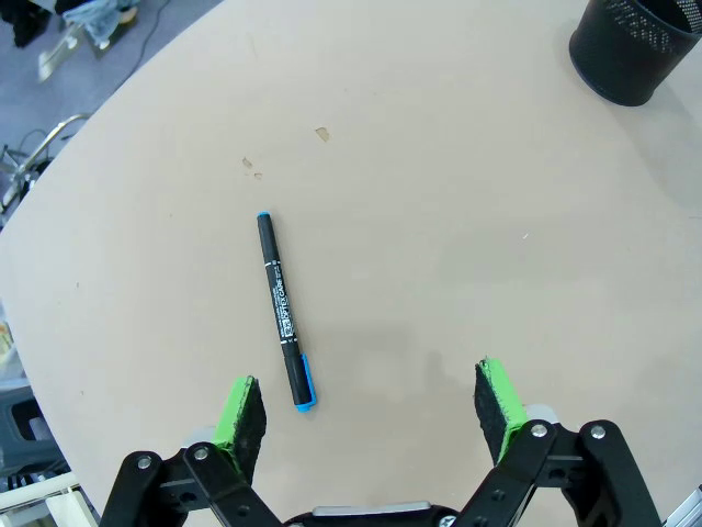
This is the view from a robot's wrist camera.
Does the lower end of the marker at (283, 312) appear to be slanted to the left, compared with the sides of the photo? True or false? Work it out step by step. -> Ends: lower (307, 411); upper (261, 212)
Result: false
